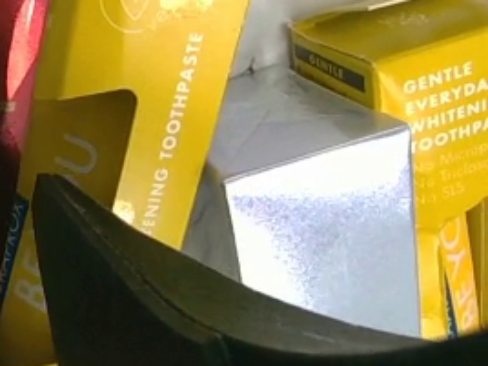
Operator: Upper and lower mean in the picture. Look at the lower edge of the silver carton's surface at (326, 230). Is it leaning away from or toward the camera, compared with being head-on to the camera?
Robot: Away
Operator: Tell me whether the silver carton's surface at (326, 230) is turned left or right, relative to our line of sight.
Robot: Right
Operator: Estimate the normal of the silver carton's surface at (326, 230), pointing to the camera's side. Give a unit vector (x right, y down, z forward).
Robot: [0.45, 0.39, -0.80]
